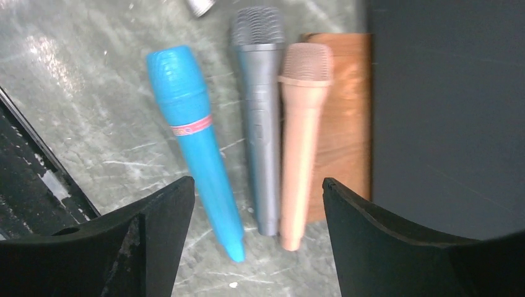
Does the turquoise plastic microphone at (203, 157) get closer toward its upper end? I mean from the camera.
yes
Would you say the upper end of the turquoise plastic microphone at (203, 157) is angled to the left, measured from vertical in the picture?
yes
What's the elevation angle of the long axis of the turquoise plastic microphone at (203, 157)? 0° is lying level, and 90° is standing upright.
5 degrees
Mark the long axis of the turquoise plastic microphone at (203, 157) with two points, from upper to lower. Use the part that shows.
(165, 49) and (240, 261)
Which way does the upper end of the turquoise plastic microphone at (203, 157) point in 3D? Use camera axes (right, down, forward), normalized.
x=-0.21, y=-0.87, z=-0.44
